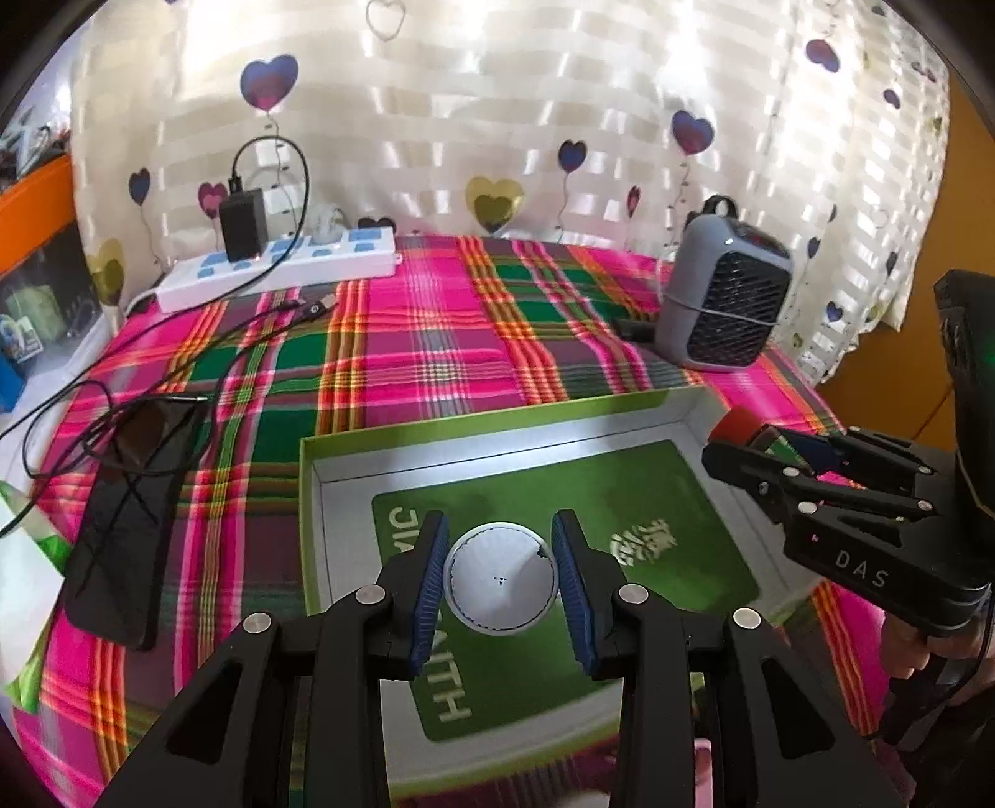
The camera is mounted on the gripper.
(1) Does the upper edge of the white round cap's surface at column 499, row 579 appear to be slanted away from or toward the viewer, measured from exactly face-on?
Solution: away from the viewer
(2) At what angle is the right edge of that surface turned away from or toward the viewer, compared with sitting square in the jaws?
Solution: away from the viewer by 3 degrees
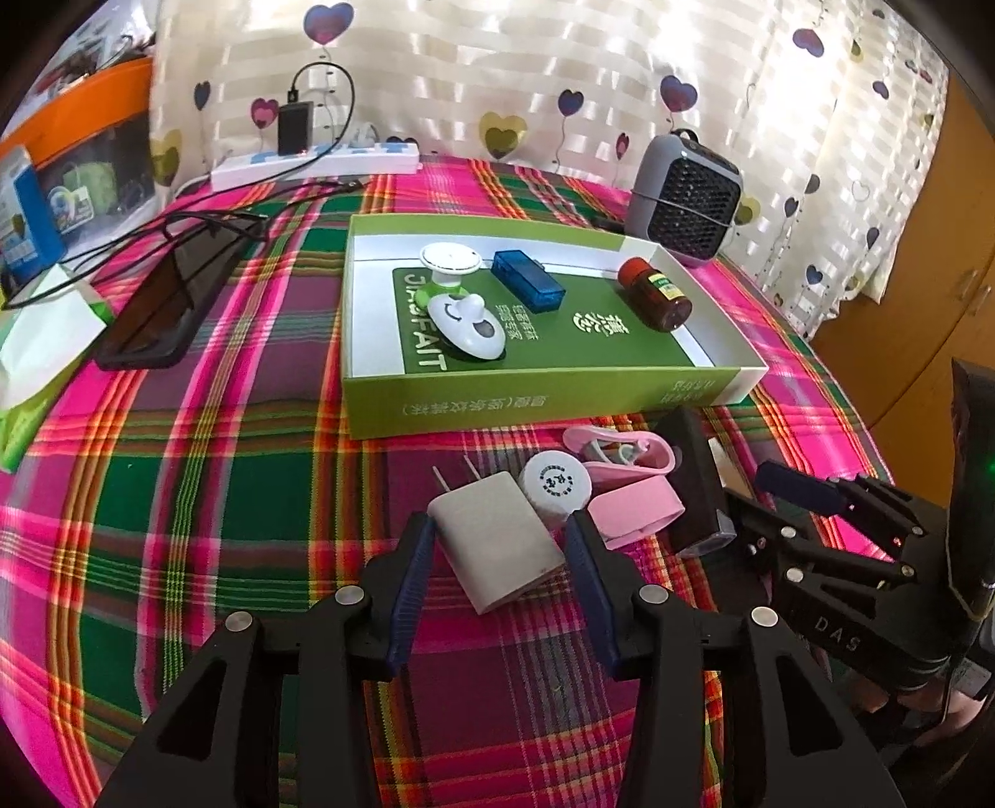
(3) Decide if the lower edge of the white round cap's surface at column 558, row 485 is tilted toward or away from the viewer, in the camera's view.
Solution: toward the viewer
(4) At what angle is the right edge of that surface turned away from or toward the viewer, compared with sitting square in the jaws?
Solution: away from the viewer by 10 degrees
